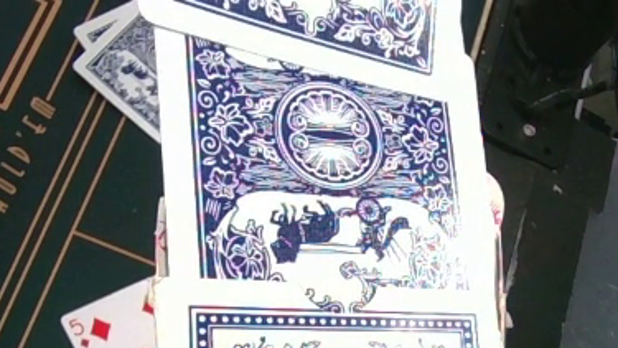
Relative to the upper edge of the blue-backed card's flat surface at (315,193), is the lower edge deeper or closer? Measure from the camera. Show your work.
Normal (right, down, forward): (0.23, -0.44, -0.87)
Result: Closer.
